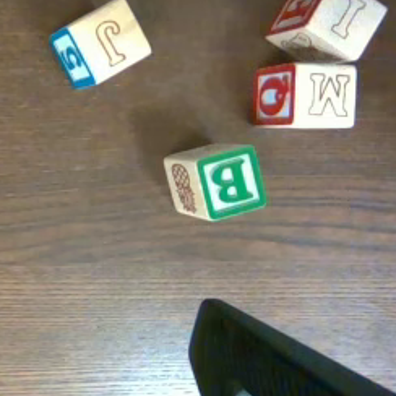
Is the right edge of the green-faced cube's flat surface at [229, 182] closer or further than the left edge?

Further

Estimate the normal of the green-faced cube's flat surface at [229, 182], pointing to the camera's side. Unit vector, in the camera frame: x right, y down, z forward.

x=0.49, y=0.12, z=-0.87

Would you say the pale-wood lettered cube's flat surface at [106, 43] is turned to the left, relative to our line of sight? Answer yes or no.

No

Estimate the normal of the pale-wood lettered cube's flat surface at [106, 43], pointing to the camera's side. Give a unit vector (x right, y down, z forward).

x=0.50, y=0.11, z=-0.86

